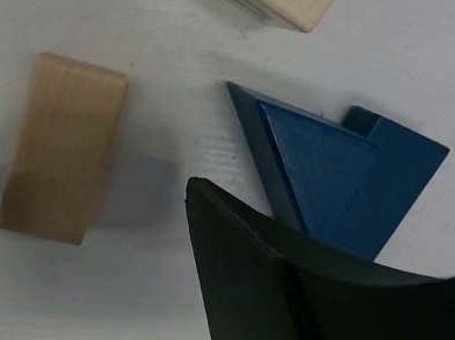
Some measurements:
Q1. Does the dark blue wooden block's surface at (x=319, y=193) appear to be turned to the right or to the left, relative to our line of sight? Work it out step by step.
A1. Normal (right, down, forward): [0.35, 0.35, -0.87]
Result: To the right.

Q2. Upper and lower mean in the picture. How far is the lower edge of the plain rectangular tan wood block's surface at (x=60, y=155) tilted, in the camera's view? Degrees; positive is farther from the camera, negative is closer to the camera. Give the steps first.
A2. Normal (right, down, forward): [0.27, 0.33, -0.90]
Result: 18

